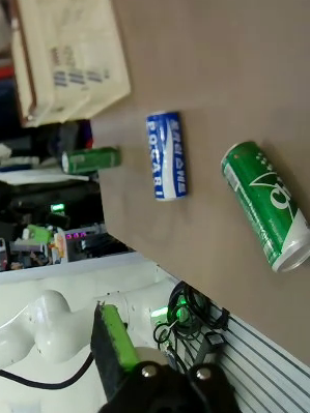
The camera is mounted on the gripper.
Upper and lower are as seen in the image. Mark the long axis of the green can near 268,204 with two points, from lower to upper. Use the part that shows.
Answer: 296,266 and 235,145
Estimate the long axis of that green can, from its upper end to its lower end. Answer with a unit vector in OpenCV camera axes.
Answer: (0.29, 0.78, -0.55)
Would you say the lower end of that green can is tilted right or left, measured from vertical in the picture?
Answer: right
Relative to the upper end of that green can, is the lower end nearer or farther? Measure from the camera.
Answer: nearer
